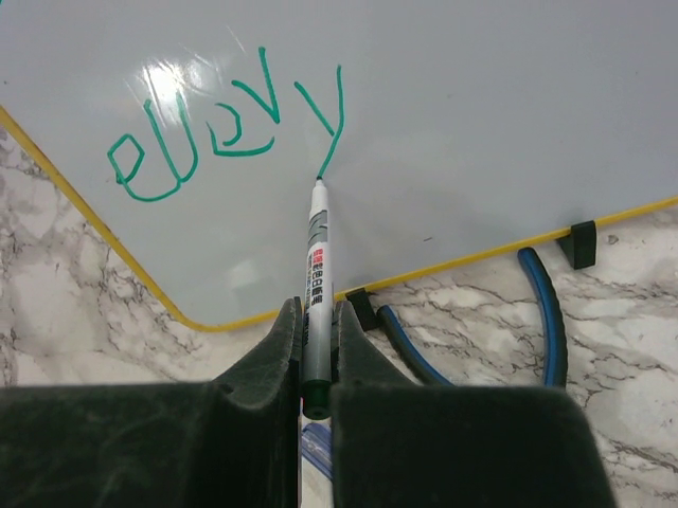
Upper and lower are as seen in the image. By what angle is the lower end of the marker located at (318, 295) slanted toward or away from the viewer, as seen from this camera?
59° toward
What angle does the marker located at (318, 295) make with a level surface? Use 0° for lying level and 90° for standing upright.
31°
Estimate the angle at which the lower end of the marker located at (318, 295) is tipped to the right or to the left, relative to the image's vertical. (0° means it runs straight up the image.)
0°
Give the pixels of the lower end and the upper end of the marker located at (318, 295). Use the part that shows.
(318, 419) and (319, 177)
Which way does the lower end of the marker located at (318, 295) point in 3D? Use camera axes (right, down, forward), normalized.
(0.04, 0.52, -0.85)
